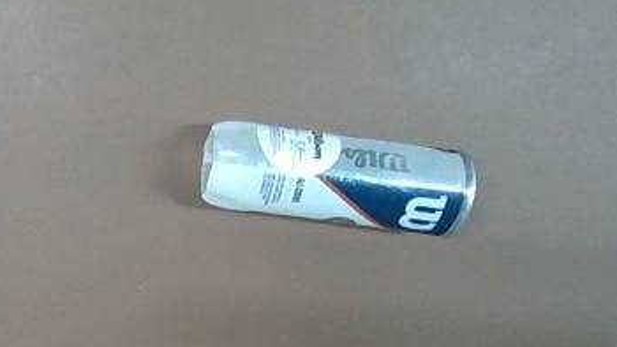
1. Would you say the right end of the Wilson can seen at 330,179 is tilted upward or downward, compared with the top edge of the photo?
Down
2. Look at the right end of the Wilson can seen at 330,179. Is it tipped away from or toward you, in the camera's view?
Away
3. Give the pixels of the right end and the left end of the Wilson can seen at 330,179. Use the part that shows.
473,201 and 202,159
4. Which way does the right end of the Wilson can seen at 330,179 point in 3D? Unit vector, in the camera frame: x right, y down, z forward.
[0.95, 0.16, 0.27]
